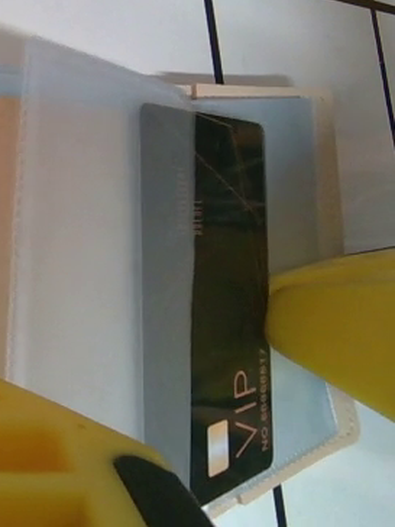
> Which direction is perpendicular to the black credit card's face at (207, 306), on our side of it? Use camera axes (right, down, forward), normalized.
[0.84, 0.01, -0.54]
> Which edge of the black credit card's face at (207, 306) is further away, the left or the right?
Right
